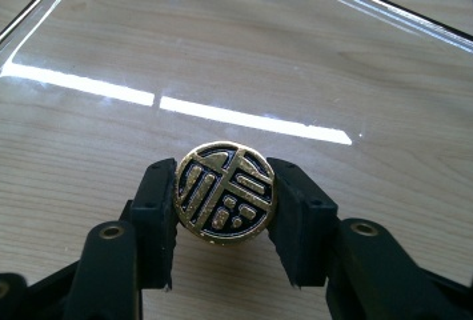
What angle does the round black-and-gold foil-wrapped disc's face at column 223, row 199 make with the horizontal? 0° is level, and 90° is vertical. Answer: 7 degrees
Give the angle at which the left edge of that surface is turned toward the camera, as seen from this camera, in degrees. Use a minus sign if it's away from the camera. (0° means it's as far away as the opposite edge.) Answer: 2
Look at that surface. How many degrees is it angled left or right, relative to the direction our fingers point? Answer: left by 4 degrees
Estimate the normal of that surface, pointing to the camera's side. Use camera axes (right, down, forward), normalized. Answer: [0.08, -0.23, -0.97]
